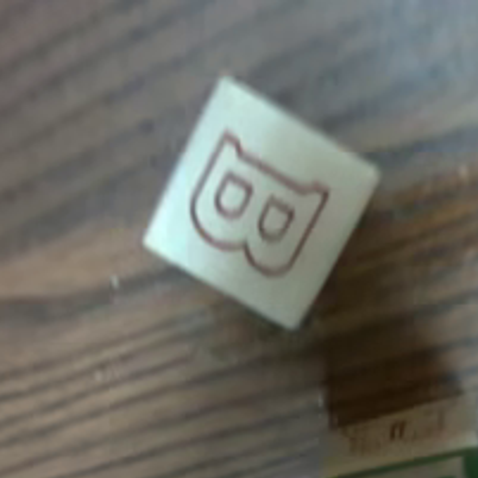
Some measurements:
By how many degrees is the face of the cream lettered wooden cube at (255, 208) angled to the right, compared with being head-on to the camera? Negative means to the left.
-10

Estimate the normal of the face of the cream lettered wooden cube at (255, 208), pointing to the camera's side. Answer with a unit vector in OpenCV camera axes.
(-0.20, 0.08, -0.98)

